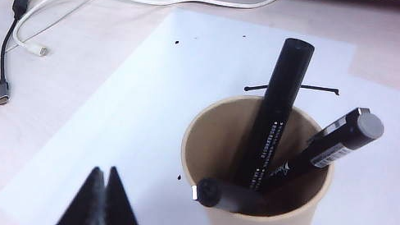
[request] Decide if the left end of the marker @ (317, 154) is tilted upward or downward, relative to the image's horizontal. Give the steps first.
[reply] Ends: left (260, 190); right (376, 116)
Result: downward
